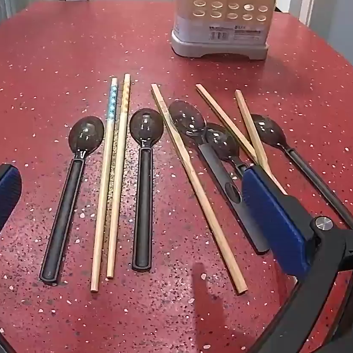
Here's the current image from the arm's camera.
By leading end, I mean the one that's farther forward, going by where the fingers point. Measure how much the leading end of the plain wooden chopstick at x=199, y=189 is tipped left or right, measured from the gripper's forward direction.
Left by 10°.
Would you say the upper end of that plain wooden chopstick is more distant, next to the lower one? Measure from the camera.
Yes.
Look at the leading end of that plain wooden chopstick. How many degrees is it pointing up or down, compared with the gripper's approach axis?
Up by 16°.
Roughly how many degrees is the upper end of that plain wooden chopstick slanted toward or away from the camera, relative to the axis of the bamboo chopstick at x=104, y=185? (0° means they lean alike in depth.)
Toward the camera by 3°.
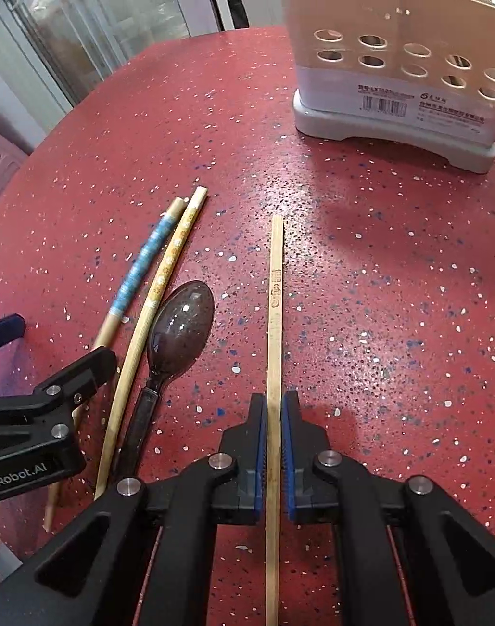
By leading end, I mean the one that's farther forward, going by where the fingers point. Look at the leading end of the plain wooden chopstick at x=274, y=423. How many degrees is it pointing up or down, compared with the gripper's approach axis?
Up by 58°.
